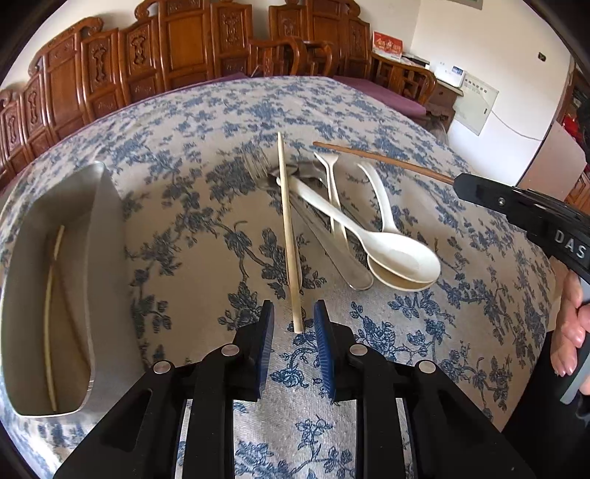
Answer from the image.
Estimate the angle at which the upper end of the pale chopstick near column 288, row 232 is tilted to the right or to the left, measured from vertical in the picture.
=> 5 degrees left.
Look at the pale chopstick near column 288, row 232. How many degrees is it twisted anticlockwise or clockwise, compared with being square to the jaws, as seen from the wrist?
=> 7 degrees anticlockwise.
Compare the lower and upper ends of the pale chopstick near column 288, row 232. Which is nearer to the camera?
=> Lower.
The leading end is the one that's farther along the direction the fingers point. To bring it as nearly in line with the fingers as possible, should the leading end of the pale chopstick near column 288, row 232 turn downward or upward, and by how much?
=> Turn it 46 degrees down.
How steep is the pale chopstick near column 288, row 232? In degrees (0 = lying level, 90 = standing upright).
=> 6 degrees.
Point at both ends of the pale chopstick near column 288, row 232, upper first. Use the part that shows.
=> column 279, row 132 and column 298, row 333
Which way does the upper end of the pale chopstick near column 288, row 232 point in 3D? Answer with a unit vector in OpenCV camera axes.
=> [-0.09, -0.85, 0.52]
